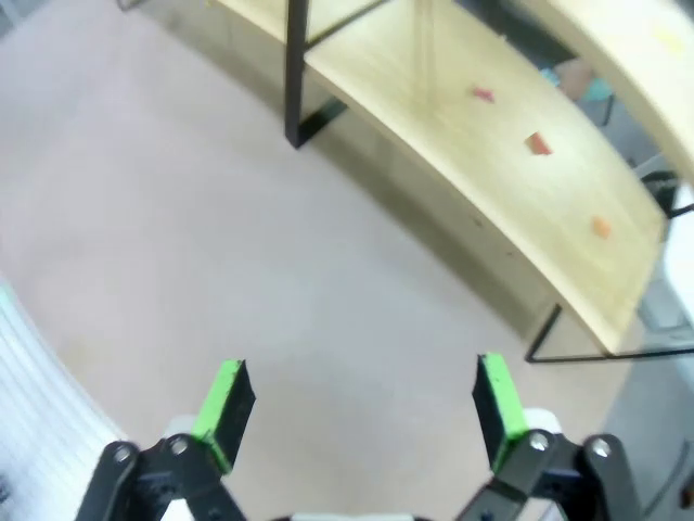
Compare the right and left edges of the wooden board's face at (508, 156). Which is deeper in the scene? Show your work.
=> Normal (right, down, forward): [0.16, -0.20, -0.97]
Result: the right edge
